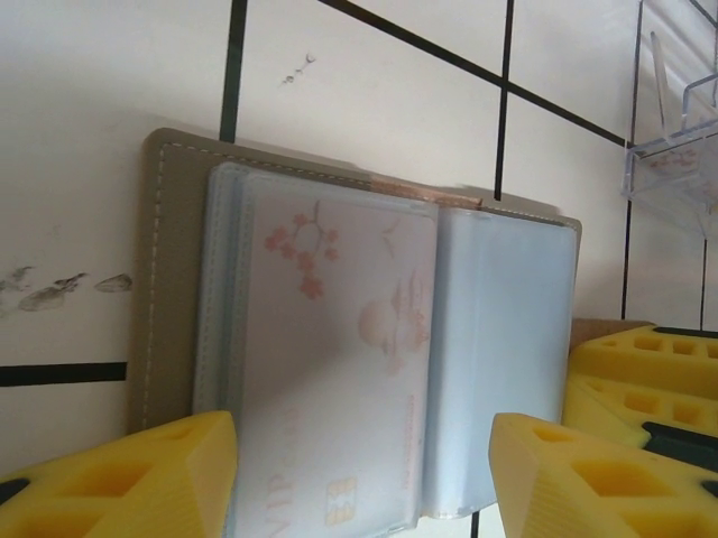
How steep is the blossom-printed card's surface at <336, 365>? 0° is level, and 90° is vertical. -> 2°
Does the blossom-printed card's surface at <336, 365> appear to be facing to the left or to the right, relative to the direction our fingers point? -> to the right
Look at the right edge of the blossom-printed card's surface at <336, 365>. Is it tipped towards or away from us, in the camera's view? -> away from us
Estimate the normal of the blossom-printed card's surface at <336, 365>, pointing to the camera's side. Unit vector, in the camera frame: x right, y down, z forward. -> [0.56, 0.05, -0.83]
